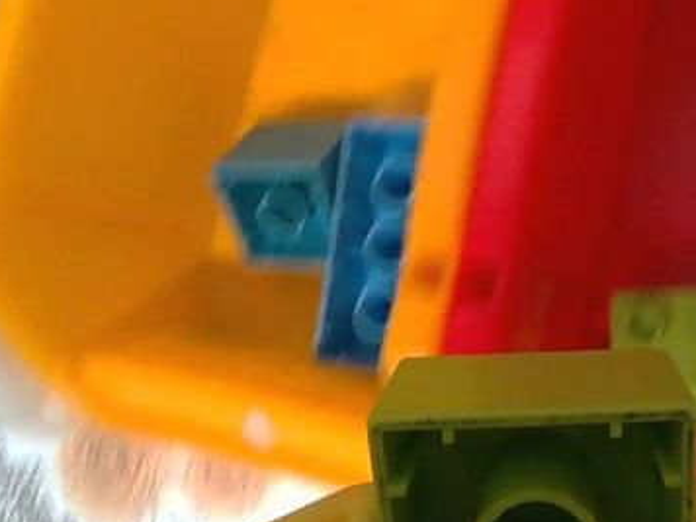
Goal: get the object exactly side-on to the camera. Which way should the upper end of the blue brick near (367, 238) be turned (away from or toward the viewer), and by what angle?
turn it 4° toward the viewer
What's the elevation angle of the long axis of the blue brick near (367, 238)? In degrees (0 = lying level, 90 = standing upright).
1°
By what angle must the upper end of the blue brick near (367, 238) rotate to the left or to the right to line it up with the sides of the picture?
turn it 8° to the left
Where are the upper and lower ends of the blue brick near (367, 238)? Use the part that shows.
(385, 115) and (348, 363)
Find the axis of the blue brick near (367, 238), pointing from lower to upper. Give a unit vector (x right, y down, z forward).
(0.14, -0.99, 0.04)
